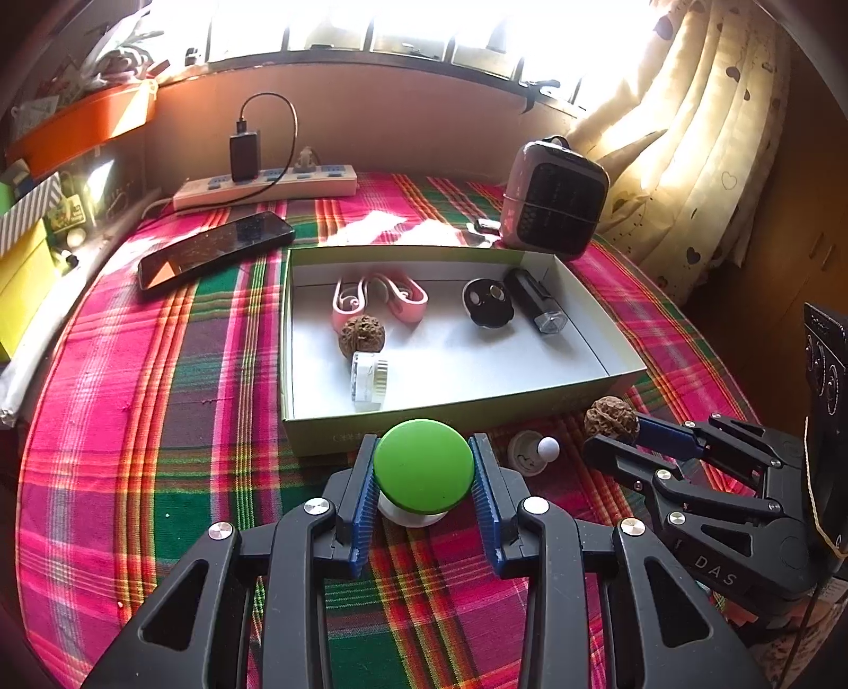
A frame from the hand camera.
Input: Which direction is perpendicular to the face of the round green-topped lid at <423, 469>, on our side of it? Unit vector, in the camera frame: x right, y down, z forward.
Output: (0.08, -0.66, -0.75)
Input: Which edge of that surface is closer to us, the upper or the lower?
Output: The lower edge
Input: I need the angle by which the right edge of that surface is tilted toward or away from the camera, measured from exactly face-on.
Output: 5 degrees away from the camera
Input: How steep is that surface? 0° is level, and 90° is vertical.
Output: 7 degrees
